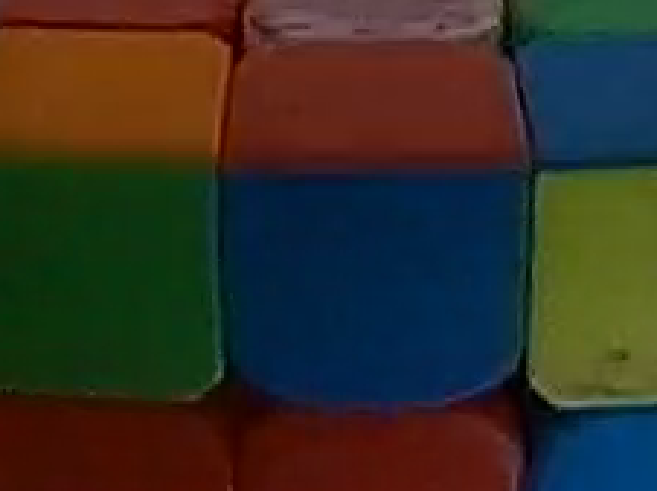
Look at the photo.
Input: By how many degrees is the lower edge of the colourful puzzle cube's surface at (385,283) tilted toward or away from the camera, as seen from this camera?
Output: 30 deg away.
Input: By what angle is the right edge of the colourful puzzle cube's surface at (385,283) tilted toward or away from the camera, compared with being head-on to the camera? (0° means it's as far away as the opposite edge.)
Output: 1 deg away.
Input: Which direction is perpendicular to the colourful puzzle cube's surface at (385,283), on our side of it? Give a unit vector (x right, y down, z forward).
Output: [-0.01, 0.49, -0.87]
